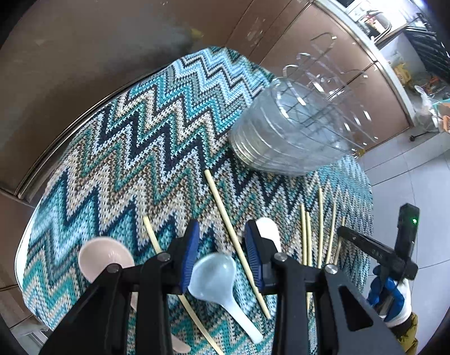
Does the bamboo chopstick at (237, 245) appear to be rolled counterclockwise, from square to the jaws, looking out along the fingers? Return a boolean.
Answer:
true
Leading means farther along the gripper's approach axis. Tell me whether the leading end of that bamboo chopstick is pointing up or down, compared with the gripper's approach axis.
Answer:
up
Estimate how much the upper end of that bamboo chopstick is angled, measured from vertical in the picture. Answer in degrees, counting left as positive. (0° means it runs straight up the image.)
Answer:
23
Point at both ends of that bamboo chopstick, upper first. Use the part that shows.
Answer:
(206, 169) and (268, 318)
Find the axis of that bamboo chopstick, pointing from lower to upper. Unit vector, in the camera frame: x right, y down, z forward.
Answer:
[-0.38, -0.91, 0.16]
